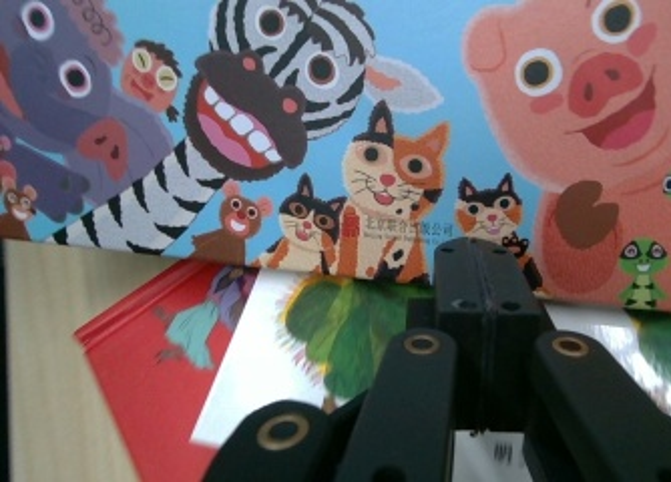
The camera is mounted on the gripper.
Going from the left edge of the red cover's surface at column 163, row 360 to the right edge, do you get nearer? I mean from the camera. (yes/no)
Yes.
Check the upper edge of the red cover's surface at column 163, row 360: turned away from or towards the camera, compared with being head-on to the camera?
Away.
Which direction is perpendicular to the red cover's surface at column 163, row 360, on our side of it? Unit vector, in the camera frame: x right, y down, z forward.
[-0.27, -0.54, -0.80]
